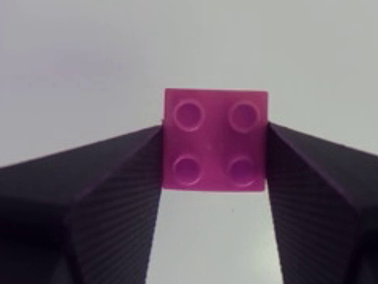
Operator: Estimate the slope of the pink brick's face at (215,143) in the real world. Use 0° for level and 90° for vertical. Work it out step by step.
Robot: Normal (right, down, forward): x=-0.07, y=0.11, z=-0.99
Up: x=0.05, y=0.03, z=-1.00
Result: 9 deg
